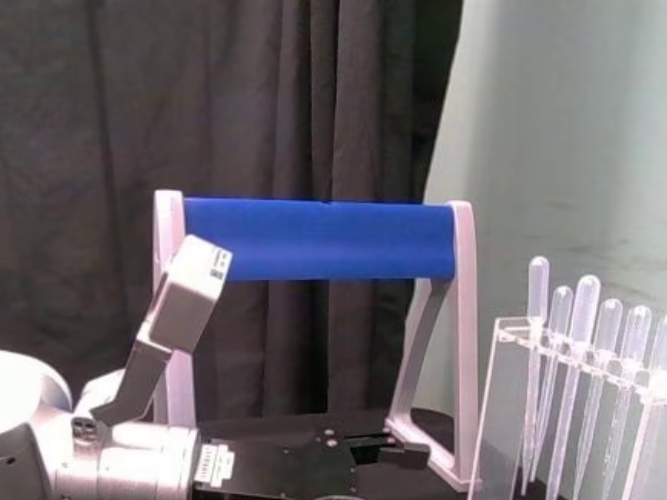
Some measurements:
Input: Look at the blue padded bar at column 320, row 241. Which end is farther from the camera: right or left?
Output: the right end
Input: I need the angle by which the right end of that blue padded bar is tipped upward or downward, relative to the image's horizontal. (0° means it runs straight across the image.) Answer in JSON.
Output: {"direction": "down", "degrees": 1}
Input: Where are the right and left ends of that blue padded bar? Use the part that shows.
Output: column 456, row 244 and column 185, row 238
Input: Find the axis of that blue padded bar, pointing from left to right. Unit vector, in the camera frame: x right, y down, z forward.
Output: (0.92, 0.02, 0.40)
